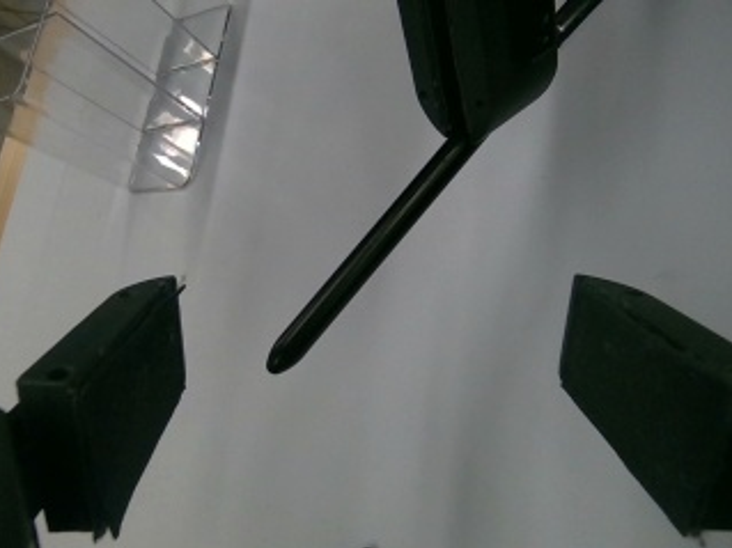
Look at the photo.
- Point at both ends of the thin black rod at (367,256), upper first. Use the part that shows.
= (469,135) and (270,371)
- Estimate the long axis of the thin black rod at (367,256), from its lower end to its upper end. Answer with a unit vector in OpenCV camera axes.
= x=0.63, y=-0.75, z=0.18
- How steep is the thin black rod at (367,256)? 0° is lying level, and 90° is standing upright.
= 14 degrees.
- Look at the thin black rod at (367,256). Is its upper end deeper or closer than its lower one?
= Deeper.
